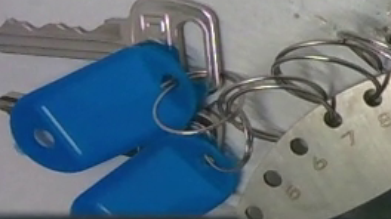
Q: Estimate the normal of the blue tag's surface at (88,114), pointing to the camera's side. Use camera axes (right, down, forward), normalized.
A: [-0.57, 0.35, -0.74]
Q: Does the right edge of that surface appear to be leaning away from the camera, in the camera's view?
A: nope
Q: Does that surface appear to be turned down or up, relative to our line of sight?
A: down
